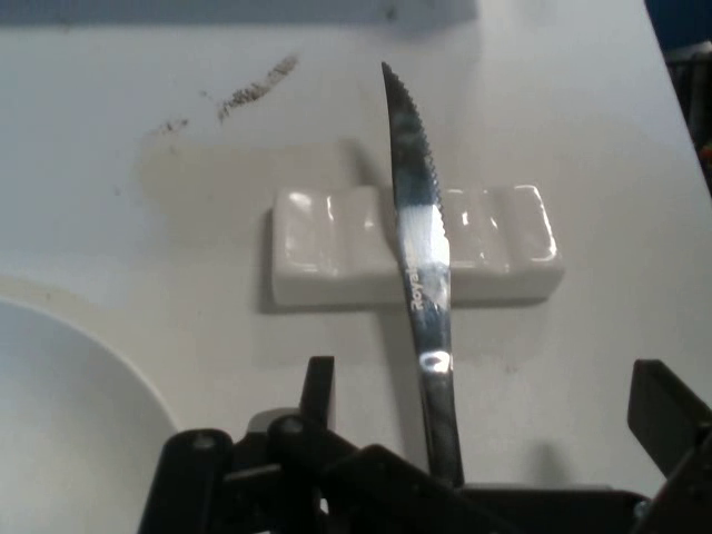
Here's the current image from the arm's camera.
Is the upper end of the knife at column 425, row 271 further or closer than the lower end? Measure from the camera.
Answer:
Further.
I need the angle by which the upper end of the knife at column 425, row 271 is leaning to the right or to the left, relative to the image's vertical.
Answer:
7° left.
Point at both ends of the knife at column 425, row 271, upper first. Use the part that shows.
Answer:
column 401, row 60 and column 452, row 486
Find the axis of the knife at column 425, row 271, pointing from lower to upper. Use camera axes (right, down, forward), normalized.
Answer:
(-0.09, -0.97, 0.22)
